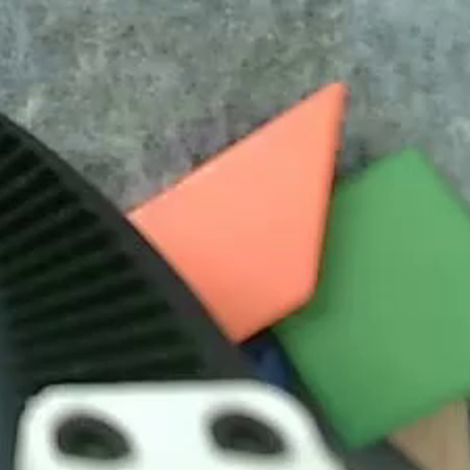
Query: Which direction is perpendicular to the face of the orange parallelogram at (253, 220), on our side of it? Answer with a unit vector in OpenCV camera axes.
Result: (-0.09, -0.10, -0.99)
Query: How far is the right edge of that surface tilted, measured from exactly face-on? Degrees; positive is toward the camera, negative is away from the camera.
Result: 4
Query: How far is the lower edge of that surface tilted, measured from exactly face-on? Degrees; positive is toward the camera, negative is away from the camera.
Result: 7
